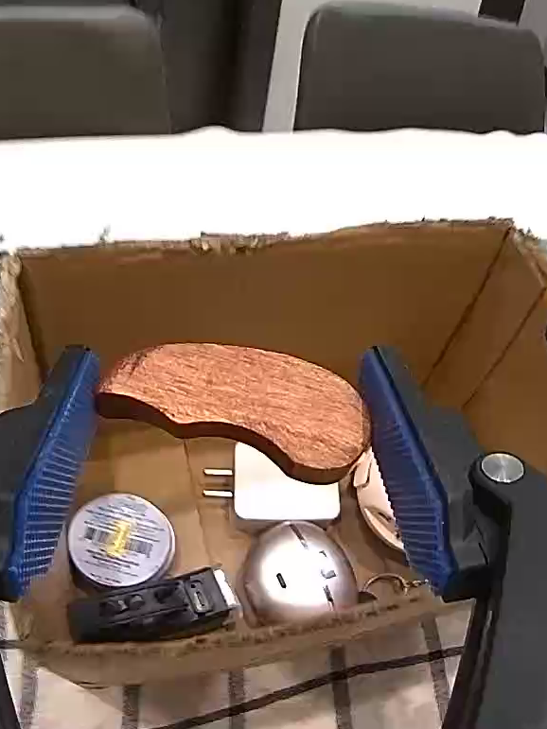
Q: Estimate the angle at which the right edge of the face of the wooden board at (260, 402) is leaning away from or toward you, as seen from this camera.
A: 4° away from me
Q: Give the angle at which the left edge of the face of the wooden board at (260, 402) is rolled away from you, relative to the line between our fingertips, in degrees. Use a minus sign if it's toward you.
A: -1
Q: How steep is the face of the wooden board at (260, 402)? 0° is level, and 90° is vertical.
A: 11°
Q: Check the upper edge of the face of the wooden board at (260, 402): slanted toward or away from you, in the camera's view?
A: away from me
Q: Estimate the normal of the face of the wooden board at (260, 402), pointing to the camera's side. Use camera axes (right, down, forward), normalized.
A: (0.09, -0.45, -0.89)
